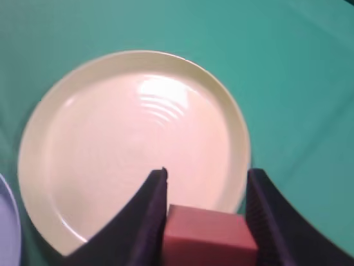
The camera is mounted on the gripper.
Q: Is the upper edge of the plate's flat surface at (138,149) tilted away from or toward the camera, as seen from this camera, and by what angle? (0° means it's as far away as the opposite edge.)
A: 24 degrees away from the camera
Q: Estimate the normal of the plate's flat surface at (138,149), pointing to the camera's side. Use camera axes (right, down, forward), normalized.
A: [-0.06, -0.44, -0.90]
